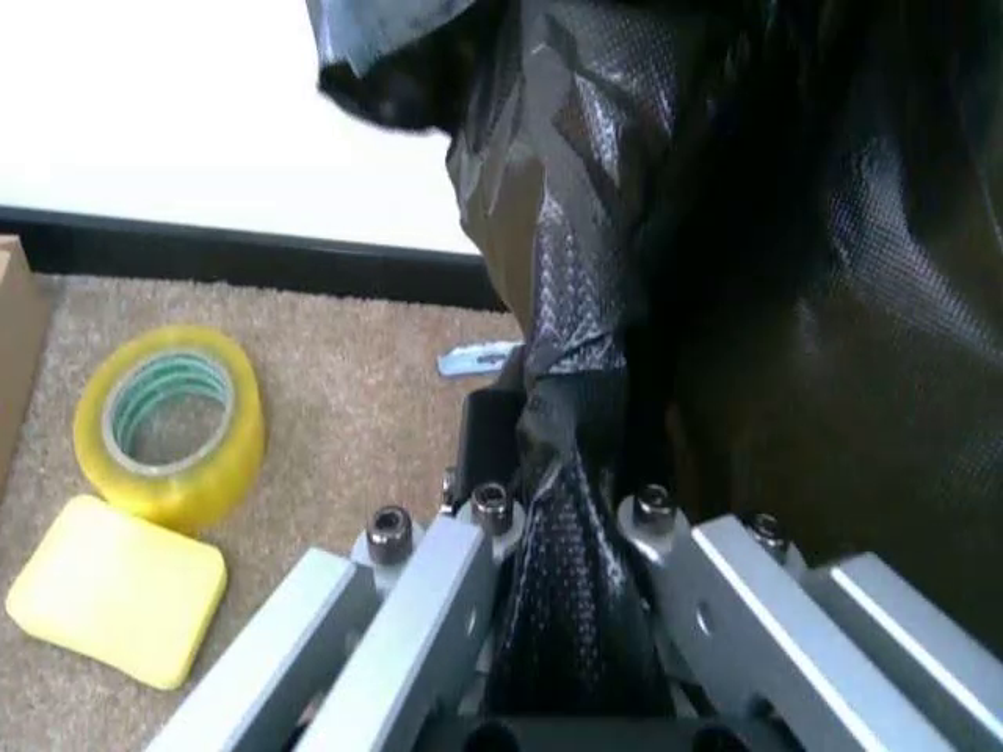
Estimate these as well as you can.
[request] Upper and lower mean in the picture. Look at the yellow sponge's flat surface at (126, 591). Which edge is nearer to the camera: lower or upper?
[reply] The lower edge.
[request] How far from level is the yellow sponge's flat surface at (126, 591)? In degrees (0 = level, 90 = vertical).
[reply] 81 degrees.
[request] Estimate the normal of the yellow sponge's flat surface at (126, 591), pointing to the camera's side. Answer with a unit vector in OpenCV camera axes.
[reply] [0.26, -0.50, -0.83]
